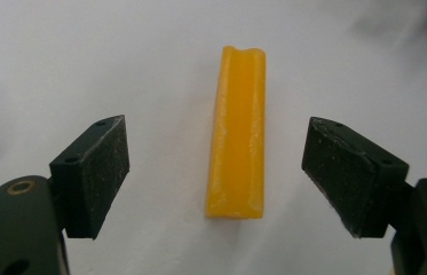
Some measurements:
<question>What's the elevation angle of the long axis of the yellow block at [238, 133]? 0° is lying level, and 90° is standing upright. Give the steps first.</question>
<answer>Ends: upper [244, 46]; lower [232, 219]
Axis, lower to upper (right, down, forward): x=0.10, y=-0.92, z=0.37
Up: x=0.06, y=-0.34, z=-0.94
Result: 2°</answer>
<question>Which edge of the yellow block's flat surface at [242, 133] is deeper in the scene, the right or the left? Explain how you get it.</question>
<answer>Normal (right, down, forward): x=0.13, y=-0.36, z=-0.93
Result: right</answer>
